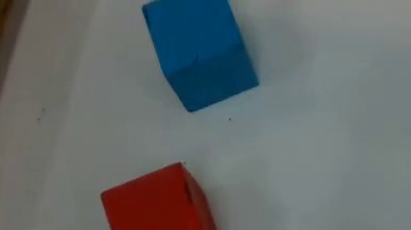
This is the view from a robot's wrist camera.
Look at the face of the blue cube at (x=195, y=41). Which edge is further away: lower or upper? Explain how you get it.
Normal (right, down, forward): (-0.25, -0.43, -0.87)
Result: upper
